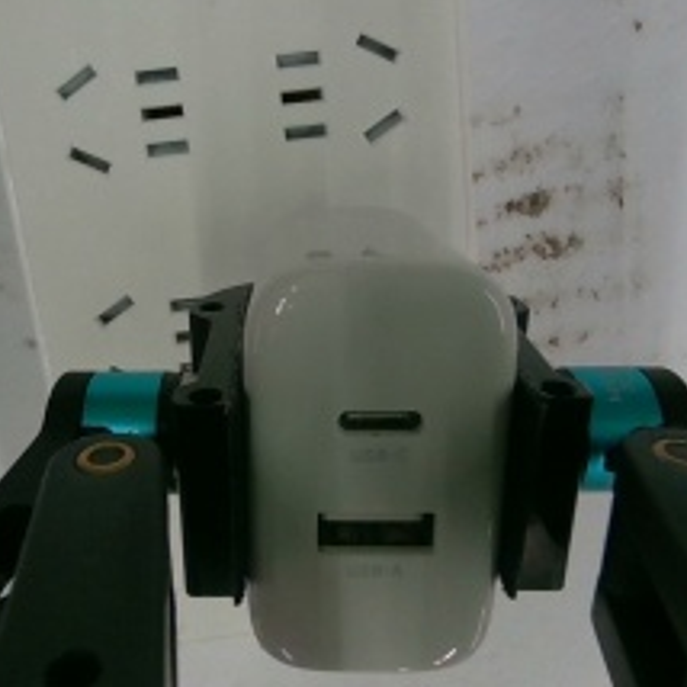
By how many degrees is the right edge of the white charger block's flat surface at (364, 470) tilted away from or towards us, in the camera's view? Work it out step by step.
Normal (right, down, forward): x=0.08, y=0.29, z=-0.95
Result: Away from us by 7°
